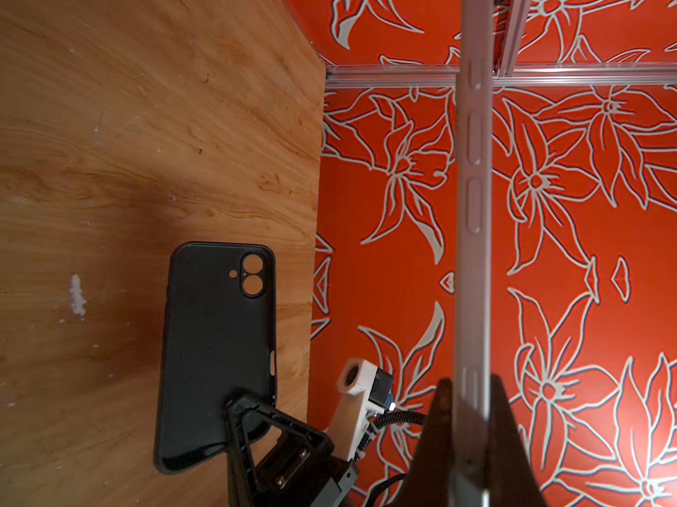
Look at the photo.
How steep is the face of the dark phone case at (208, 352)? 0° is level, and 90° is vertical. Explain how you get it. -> Normal (right, down, forward): [0.63, -0.10, -0.77]
Up: [0.94, 0.00, -0.35]
Result: 30°.
